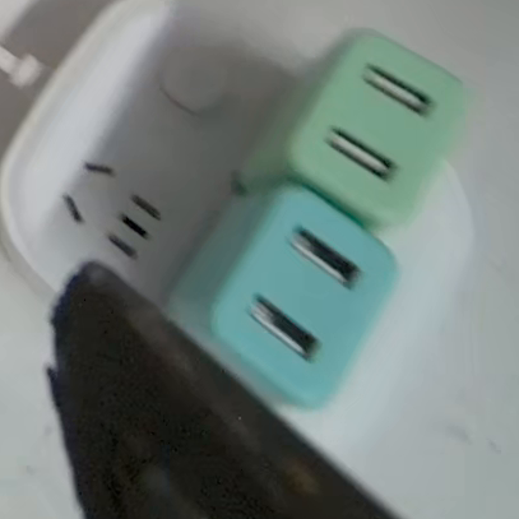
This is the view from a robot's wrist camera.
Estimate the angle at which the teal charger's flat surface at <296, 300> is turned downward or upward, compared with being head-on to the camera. 5° up
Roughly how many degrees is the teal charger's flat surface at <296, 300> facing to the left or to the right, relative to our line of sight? 21° right
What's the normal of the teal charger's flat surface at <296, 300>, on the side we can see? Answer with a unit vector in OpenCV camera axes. (0.33, -0.11, -0.94)
